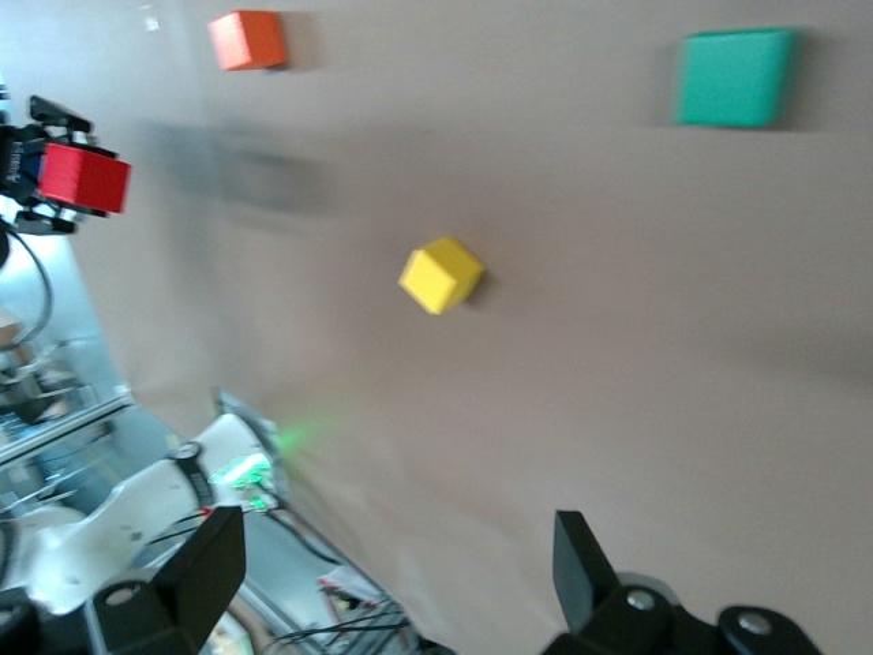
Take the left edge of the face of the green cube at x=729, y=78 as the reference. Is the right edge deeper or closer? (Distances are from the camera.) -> Closer
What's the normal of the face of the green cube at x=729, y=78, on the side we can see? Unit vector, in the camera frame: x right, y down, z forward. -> x=-0.62, y=0.39, z=-0.68
